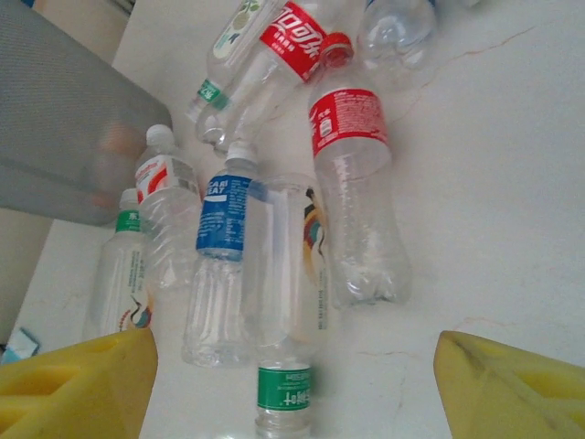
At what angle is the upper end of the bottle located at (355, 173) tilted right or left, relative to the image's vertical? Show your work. Ends: upper (336, 32); lower (372, 304)
Result: left by 8 degrees
